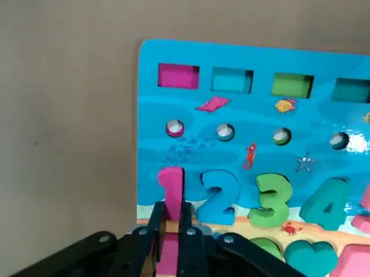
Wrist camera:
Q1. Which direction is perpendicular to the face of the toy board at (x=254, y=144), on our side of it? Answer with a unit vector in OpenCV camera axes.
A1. [-0.03, 0.25, -0.97]

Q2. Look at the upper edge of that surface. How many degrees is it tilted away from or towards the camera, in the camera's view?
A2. Towards by 17°.

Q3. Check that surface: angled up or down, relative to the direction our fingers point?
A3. Down.

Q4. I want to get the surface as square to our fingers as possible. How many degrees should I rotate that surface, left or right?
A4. Turn it right by 1°.

